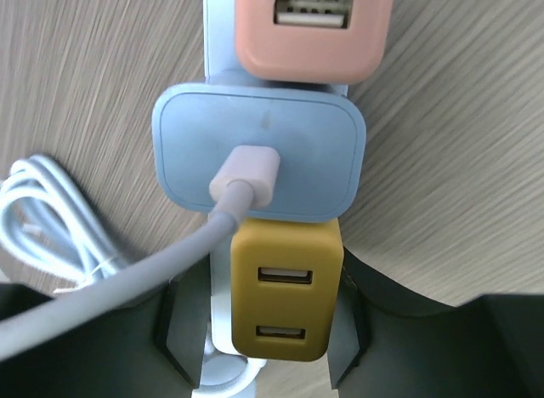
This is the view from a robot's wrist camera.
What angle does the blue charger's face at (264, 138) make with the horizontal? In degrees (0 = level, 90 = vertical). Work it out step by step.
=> Normal (right, down, forward): (-0.15, 0.37, -0.92)
Up: (-0.42, 0.37, -0.83)
Result: 17°.
